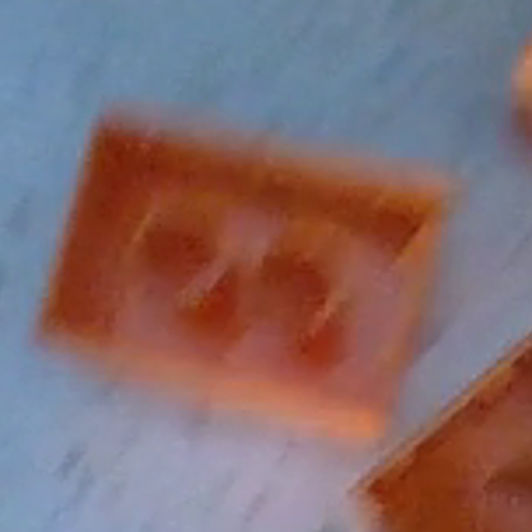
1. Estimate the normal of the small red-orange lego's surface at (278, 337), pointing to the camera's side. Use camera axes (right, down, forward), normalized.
(-0.09, -0.36, -0.93)
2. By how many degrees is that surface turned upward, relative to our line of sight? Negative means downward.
18
